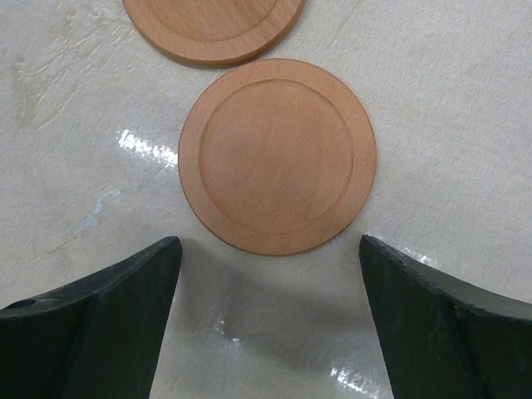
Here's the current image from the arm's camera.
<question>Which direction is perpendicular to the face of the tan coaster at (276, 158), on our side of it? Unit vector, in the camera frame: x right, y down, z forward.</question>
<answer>x=-0.05, y=-0.06, z=-1.00</answer>
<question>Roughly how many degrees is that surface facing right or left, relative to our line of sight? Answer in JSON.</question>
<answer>{"direction": "left", "degrees": 1}</answer>
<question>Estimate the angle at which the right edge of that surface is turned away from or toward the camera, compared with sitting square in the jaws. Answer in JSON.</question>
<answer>{"direction": "toward", "degrees": 1}</answer>
